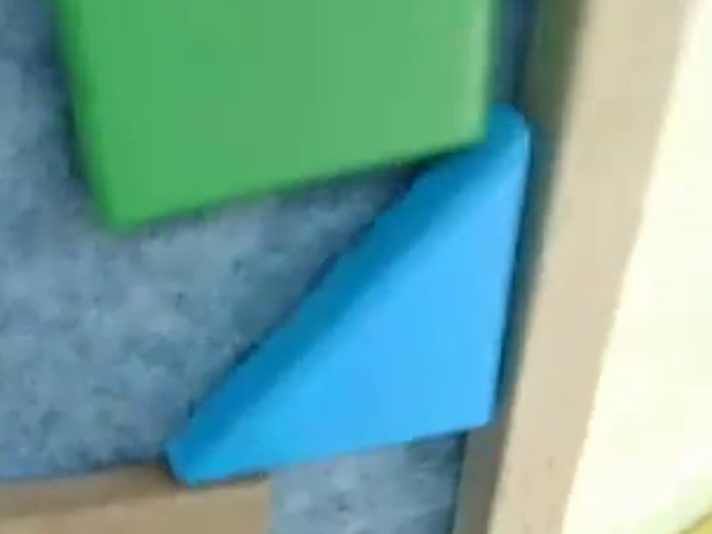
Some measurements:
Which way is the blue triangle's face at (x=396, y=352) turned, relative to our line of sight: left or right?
Right.
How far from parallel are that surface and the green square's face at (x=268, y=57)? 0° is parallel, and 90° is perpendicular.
3 degrees.
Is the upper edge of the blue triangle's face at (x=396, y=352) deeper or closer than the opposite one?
Closer.
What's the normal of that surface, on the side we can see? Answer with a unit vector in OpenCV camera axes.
(0.31, 0.47, -0.83)
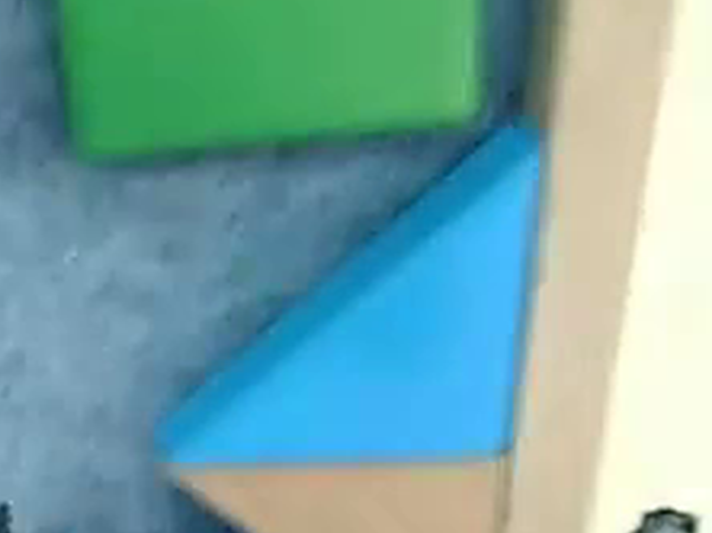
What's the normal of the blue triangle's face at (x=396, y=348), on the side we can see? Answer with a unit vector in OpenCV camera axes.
(0.15, 0.48, -0.86)
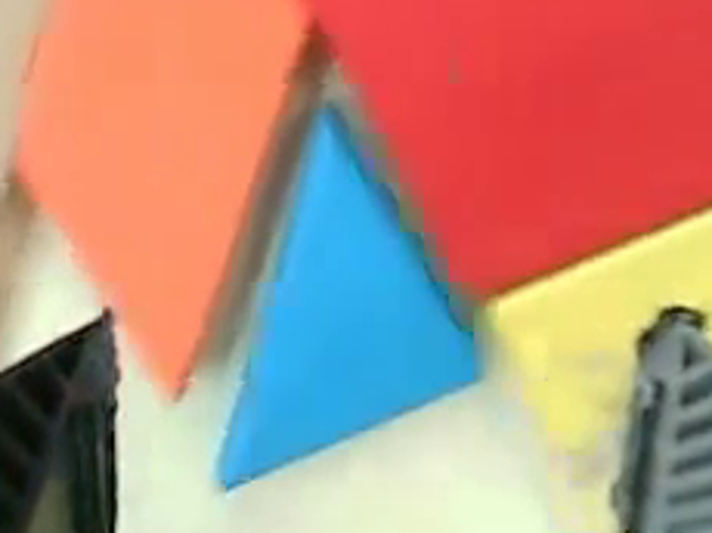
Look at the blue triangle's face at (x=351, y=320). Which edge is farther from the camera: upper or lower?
The lower edge.
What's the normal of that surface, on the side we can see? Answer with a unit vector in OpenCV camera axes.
(0.00, 0.47, -0.88)
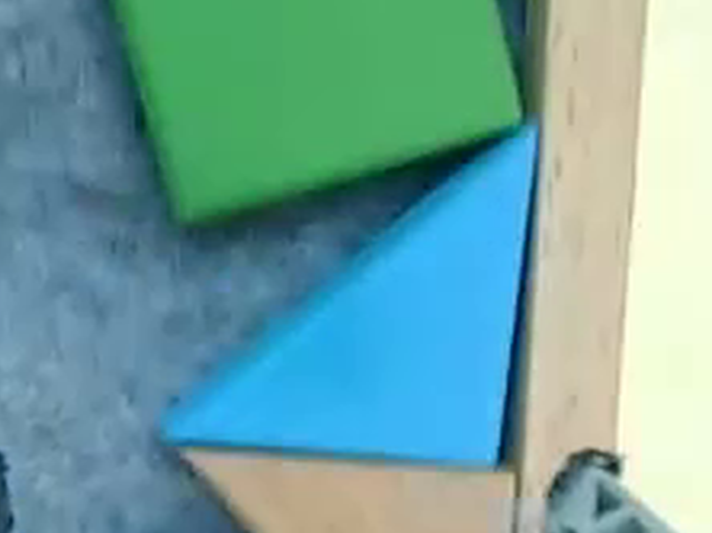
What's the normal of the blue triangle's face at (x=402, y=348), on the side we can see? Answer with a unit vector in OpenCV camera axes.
(0.11, 0.17, -0.98)
